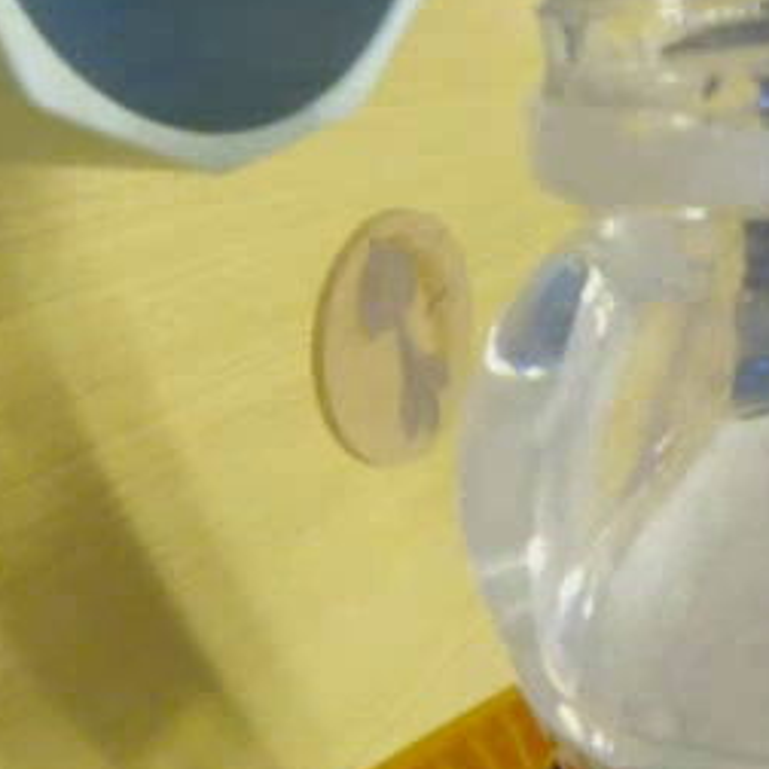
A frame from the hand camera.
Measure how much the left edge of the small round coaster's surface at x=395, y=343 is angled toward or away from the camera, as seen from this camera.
Toward by 57 deg.
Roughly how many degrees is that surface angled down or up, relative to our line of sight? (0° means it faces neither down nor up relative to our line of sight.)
Down by 5 deg.
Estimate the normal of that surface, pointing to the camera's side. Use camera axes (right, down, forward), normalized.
[0.83, 0.06, -0.56]
